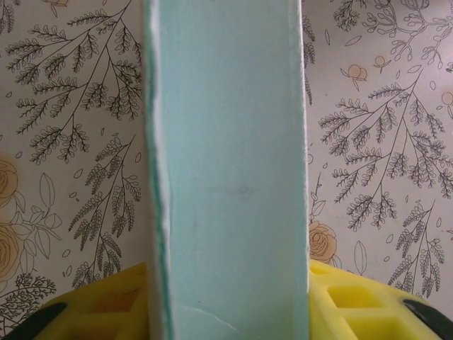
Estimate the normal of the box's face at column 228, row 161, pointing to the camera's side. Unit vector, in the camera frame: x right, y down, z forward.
x=0.10, y=-0.06, z=-0.99
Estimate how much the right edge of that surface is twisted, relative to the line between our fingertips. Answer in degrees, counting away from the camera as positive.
7
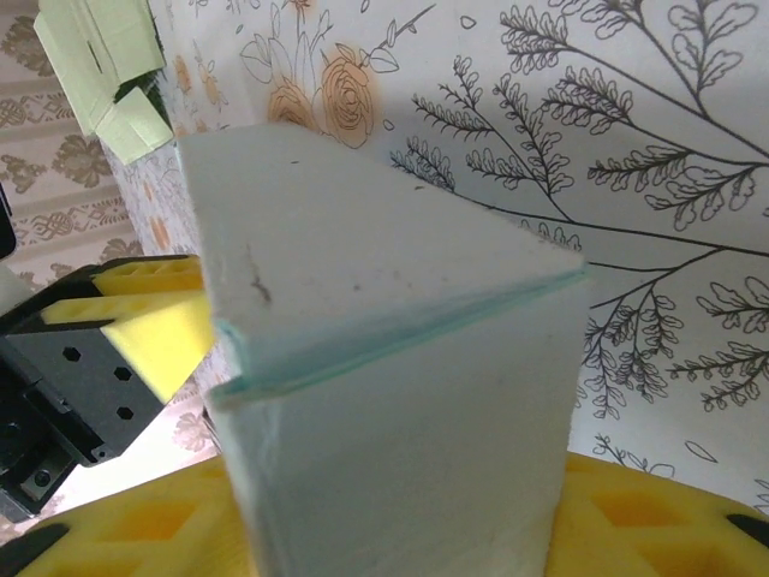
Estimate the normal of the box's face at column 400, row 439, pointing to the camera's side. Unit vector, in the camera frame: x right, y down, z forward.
x=0.36, y=0.34, z=-0.87
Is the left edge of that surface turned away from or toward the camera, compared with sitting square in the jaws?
Toward the camera.
